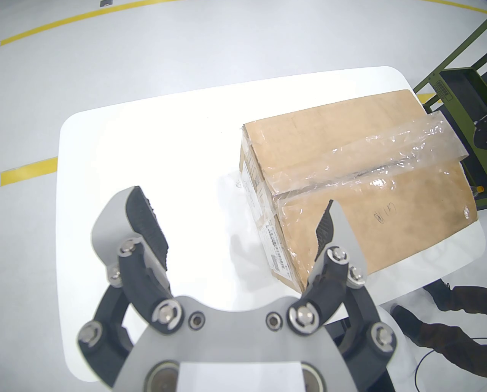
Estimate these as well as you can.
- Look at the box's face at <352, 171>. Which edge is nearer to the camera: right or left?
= Left
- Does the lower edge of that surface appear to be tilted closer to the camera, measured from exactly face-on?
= Yep
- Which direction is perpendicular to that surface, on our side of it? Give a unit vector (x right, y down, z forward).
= (0.08, -0.25, -0.97)
